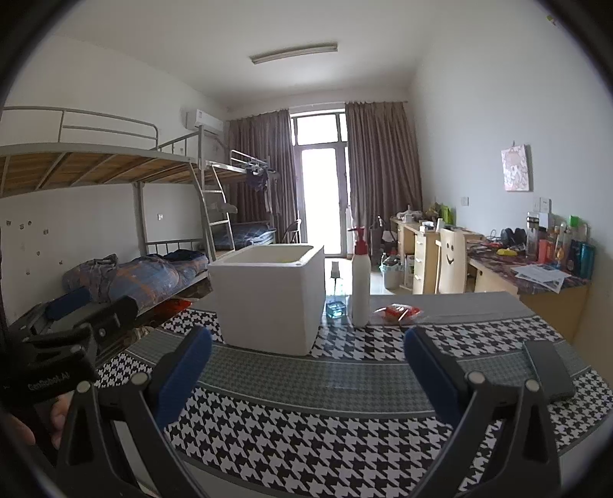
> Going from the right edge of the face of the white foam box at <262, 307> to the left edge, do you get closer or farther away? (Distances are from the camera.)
Farther away
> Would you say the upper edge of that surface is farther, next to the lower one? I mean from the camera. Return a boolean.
False
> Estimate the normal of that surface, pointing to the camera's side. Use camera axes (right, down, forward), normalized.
(-0.23, 0.21, -0.95)
